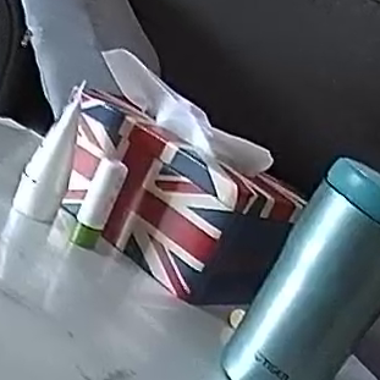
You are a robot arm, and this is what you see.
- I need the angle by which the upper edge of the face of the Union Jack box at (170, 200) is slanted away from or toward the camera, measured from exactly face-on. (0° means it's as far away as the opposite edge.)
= away from the camera by 3 degrees
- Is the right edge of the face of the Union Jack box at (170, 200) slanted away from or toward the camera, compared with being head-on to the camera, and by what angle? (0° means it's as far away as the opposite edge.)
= toward the camera by 34 degrees
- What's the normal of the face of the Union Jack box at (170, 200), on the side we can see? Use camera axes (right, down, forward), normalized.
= x=-0.54, y=-0.06, z=-0.84
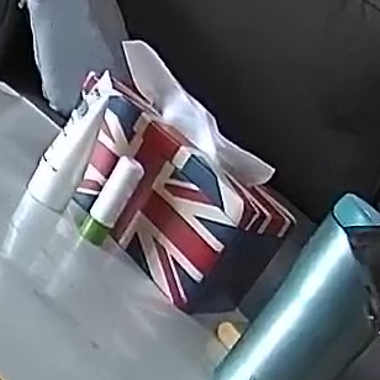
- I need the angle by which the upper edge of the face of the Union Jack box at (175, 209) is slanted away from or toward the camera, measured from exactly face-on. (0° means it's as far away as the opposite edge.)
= away from the camera by 2 degrees
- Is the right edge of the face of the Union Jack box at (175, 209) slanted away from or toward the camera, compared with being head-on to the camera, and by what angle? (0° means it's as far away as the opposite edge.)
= toward the camera by 27 degrees
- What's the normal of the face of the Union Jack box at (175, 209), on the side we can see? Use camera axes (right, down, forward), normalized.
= x=-0.44, y=-0.05, z=-0.90
